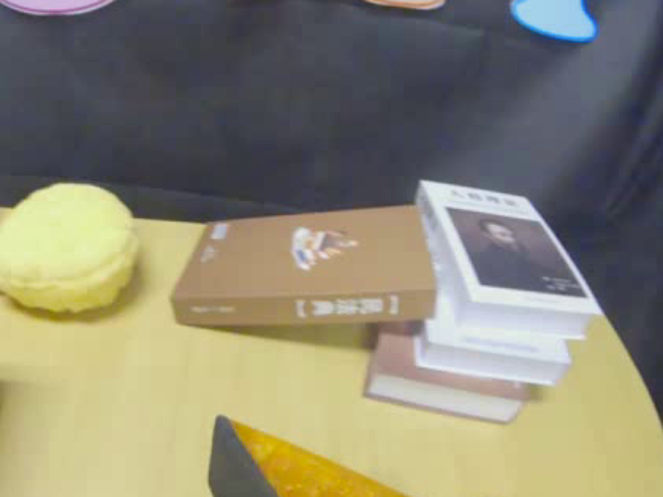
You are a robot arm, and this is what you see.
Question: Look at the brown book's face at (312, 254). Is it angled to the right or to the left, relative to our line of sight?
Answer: left

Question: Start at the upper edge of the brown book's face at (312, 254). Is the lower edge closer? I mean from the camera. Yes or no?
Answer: yes

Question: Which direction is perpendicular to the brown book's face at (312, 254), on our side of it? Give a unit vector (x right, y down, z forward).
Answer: [-0.08, -0.82, -0.56]

